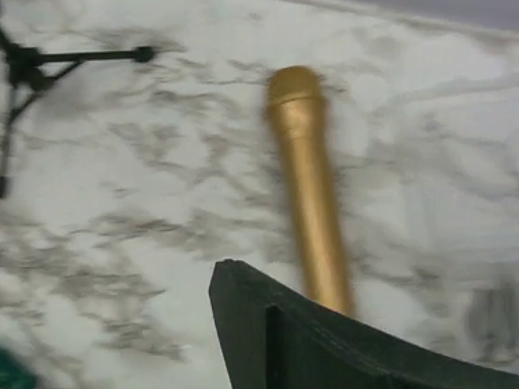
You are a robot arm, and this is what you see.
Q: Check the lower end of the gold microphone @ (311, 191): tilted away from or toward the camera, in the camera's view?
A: toward
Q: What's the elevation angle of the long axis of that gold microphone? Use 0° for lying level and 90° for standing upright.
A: 5°
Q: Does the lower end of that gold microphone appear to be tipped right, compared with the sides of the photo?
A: yes
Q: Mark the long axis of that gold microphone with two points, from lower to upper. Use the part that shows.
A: (332, 317) and (290, 66)
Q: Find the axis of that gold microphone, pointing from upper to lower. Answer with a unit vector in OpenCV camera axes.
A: x=0.13, y=0.95, z=-0.27
